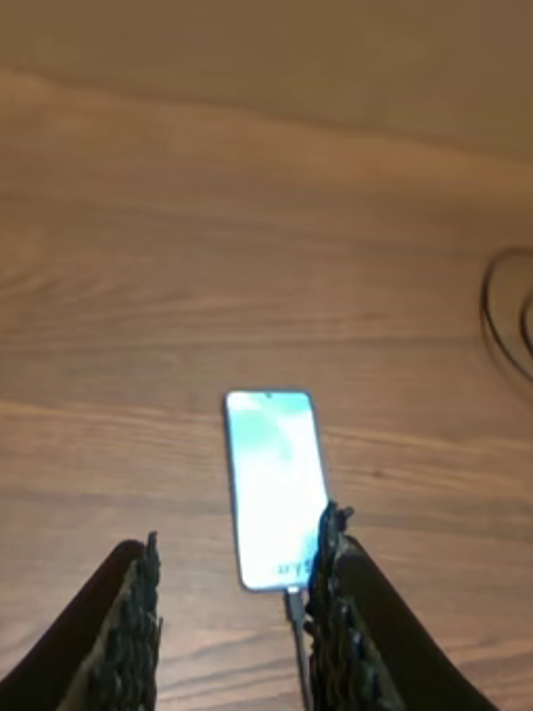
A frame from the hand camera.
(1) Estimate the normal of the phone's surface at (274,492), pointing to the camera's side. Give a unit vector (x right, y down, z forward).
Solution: (0.25, -0.46, -0.85)
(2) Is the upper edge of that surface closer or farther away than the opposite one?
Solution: Farther away
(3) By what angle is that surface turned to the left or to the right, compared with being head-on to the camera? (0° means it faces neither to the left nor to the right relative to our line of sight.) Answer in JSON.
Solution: {"direction": "right", "degrees": 16}
